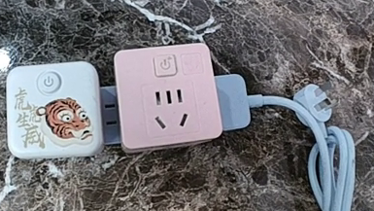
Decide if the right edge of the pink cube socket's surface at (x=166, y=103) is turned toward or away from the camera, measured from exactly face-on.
away
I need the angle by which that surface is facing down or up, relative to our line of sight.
10 deg up
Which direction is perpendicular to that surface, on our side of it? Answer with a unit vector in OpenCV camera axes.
(0.20, -0.17, -0.96)
